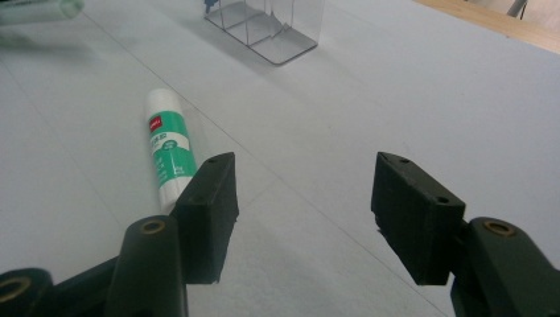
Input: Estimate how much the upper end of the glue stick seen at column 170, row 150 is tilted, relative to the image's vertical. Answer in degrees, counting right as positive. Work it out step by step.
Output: Ends: upper column 160, row 89; lower column 179, row 211
Result: -9
